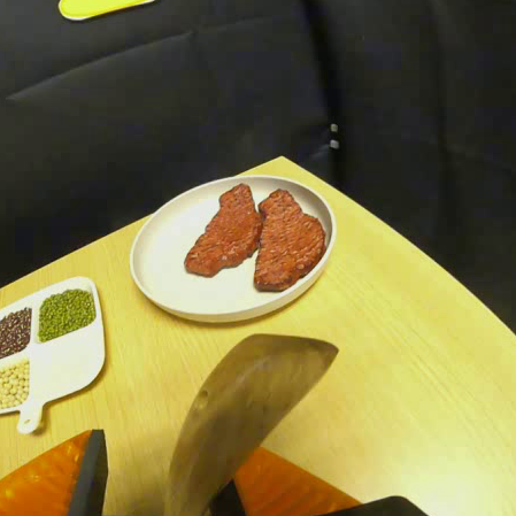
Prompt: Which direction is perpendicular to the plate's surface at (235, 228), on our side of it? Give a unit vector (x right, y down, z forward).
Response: x=-0.33, y=-0.65, z=-0.68

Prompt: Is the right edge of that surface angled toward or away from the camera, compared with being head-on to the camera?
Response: toward

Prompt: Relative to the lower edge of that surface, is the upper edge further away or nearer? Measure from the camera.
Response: further away

